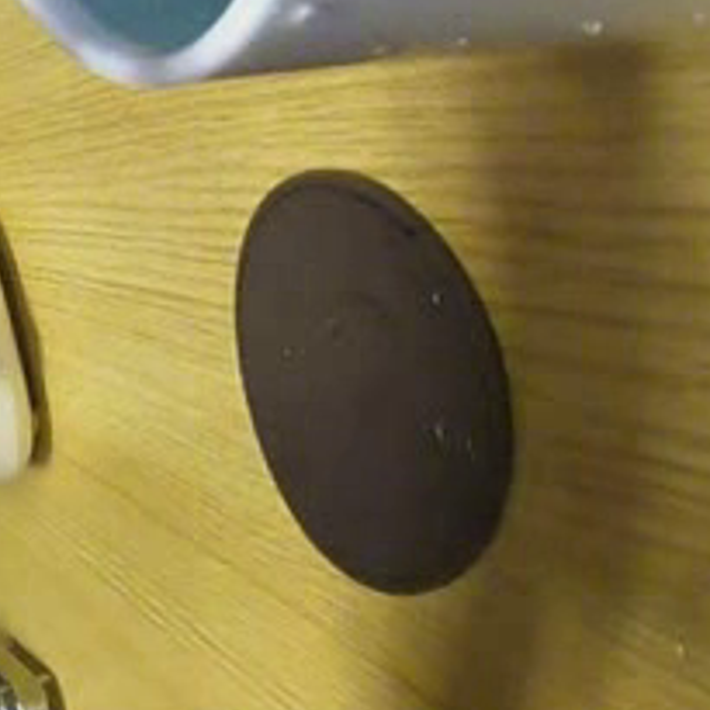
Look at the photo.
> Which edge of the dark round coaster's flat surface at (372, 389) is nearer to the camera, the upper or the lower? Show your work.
Normal (right, down, forward): x=-0.75, y=0.26, z=-0.60
Result: Upper.
